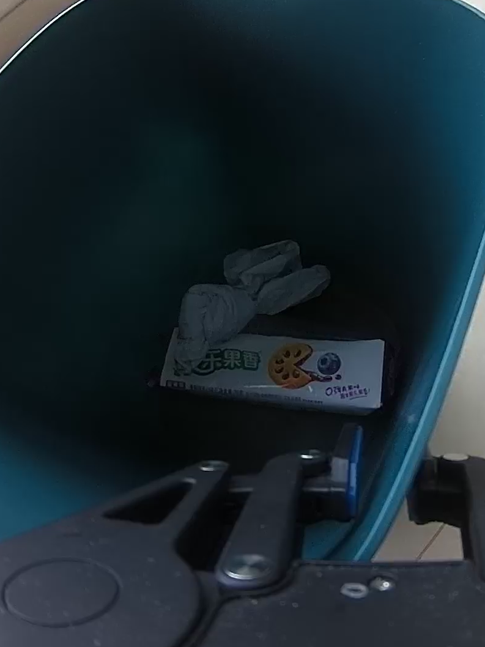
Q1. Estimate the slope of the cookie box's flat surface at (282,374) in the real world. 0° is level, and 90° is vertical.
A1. 2°

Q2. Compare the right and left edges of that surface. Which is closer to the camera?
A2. Right

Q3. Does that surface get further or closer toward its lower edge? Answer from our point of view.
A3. Closer

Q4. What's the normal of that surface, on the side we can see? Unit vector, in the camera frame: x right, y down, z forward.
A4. [-0.28, -0.37, -0.89]

